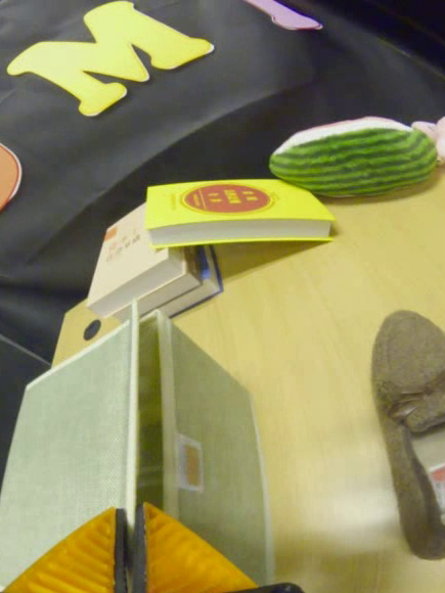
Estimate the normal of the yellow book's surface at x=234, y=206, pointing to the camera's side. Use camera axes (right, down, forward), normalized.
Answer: x=-0.01, y=-0.71, z=-0.70
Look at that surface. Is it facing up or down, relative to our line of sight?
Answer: Up.
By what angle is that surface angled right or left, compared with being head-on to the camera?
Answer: 2° left.
